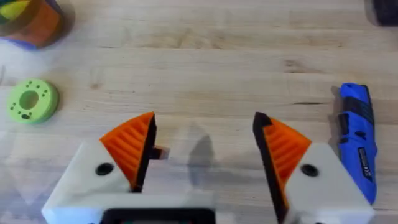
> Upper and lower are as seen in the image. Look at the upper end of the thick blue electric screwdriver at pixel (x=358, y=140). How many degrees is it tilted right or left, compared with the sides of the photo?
Left by 5 degrees.
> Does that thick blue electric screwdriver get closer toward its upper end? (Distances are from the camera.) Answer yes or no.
No.
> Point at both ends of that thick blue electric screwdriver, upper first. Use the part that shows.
(x=353, y=82) and (x=364, y=202)
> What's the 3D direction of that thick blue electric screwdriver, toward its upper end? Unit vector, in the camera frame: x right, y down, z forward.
x=0.12, y=-0.95, z=0.29
